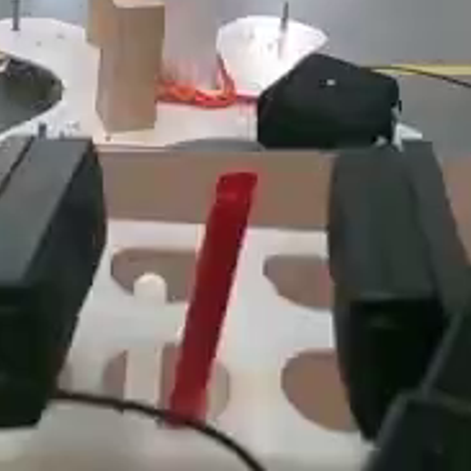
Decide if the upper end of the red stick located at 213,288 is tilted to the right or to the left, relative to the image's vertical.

right

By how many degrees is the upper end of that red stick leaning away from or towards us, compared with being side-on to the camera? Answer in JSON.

{"direction": "towards", "degrees": 44}

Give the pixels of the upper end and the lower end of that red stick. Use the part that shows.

241,170 and 182,416

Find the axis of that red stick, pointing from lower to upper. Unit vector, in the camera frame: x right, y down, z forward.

[0.18, -0.73, -0.65]

